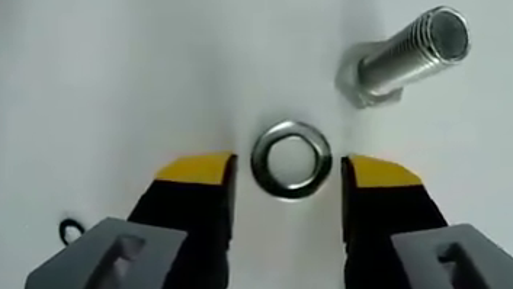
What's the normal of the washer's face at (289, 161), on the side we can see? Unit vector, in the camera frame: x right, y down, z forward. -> [0.04, 0.04, -1.00]
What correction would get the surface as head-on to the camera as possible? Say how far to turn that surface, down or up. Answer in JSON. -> {"turn": "up", "degrees": 6}
